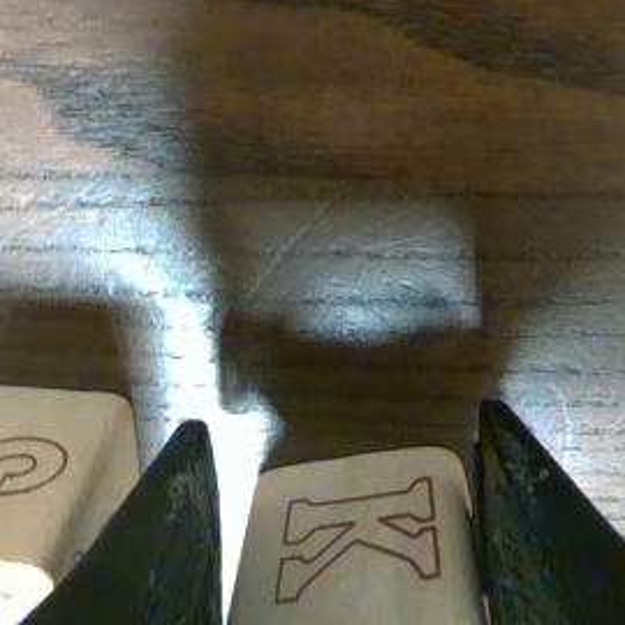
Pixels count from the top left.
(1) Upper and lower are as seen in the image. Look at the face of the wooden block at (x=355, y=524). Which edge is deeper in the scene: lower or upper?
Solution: The upper edge
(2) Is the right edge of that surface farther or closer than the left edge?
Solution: Closer
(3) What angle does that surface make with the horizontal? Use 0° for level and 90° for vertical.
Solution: 87°
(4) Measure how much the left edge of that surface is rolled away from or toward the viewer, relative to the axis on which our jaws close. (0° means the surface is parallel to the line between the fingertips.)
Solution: Away from the viewer by 9°
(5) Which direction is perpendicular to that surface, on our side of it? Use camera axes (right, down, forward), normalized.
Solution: (-0.16, -0.84, -0.52)
